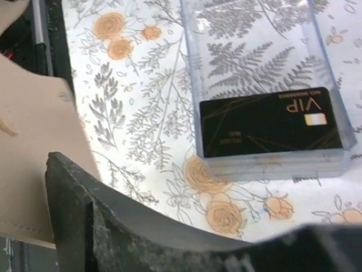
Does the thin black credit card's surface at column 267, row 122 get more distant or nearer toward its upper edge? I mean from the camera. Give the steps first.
Normal (right, down, forward): x=-0.17, y=-0.38, z=-0.91
Result: More distant
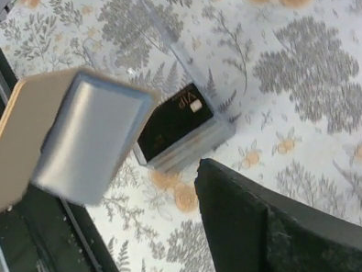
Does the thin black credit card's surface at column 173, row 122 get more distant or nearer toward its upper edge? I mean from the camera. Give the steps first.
Normal (right, down, forward): x=-0.42, y=-0.28, z=-0.87
Result: More distant
